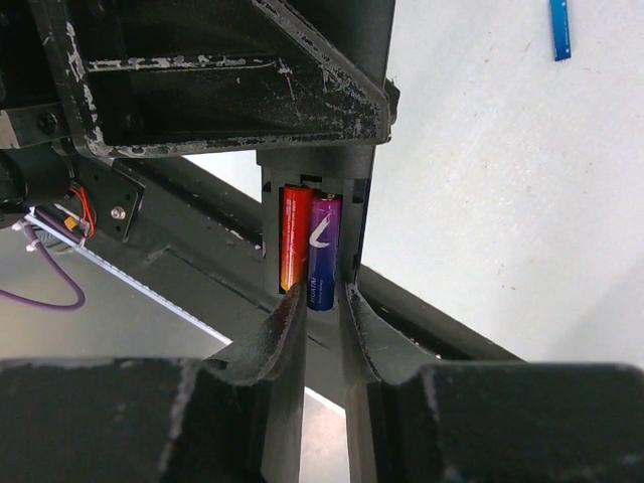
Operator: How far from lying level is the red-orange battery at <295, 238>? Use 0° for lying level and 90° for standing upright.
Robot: 5 degrees
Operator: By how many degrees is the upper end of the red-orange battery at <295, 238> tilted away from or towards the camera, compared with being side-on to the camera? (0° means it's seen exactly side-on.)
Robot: Towards by 25 degrees
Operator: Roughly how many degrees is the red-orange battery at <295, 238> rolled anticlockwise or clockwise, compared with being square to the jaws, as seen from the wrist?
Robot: Clockwise by 6 degrees
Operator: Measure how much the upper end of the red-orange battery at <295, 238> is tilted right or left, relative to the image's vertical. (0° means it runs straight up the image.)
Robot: Right by 3 degrees
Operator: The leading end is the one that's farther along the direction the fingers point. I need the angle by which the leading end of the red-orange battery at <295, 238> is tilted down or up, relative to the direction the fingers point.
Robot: Up by 65 degrees
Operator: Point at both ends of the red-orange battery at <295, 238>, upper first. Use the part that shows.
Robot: <298, 187> and <292, 290>
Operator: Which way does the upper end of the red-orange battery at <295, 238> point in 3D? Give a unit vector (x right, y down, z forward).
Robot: [0.08, -0.90, -0.42]
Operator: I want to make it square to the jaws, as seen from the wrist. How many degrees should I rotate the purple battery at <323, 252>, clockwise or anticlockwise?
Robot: Turn it anticlockwise by 4 degrees
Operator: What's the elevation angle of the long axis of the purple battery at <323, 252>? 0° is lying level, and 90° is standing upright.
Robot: 1 degree
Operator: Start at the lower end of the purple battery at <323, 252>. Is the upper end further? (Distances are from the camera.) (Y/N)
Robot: N
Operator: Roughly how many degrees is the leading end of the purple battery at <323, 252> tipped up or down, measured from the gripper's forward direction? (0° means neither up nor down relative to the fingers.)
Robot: Up by 60 degrees
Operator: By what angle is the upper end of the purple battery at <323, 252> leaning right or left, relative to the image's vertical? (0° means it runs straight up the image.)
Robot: Right by 3 degrees
